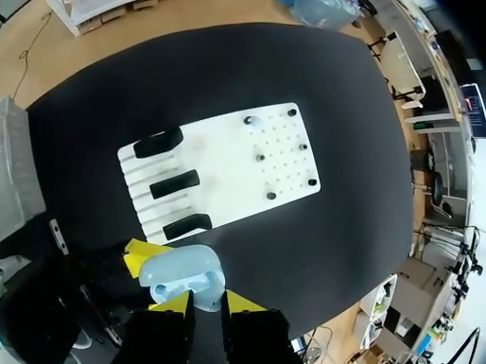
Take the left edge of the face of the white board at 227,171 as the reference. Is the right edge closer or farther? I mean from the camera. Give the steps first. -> Normal (right, down, forward): (0.27, 0.00, -0.96)
Result: Farther.
